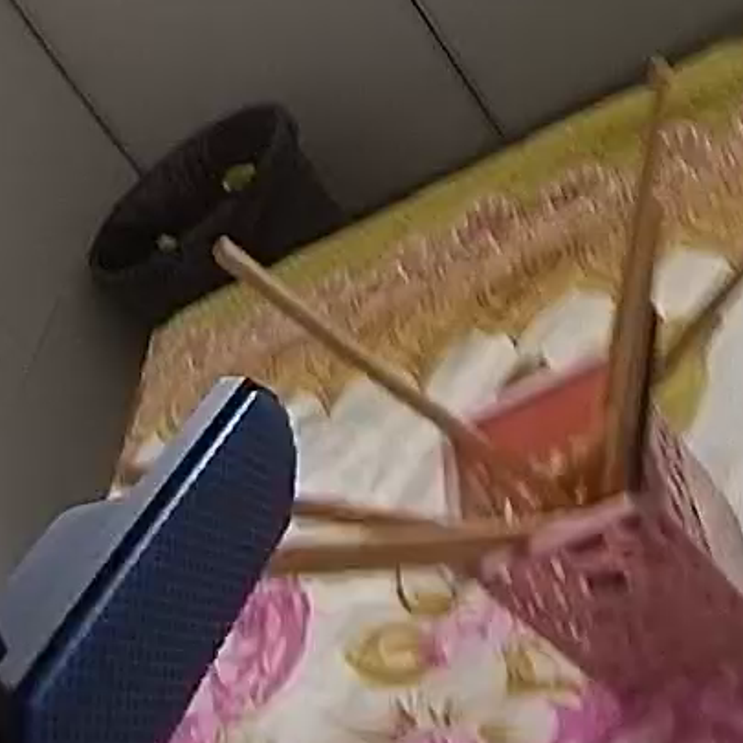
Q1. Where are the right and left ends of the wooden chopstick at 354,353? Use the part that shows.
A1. 496,455 and 216,245

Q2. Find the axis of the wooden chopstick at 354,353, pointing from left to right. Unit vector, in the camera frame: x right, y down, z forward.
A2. (0.80, 0.58, -0.15)

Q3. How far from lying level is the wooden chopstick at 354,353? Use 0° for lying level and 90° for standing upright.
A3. 49 degrees

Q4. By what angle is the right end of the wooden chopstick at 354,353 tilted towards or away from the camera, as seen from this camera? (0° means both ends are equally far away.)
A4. 10 degrees towards

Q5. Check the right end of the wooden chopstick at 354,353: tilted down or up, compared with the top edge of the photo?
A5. down

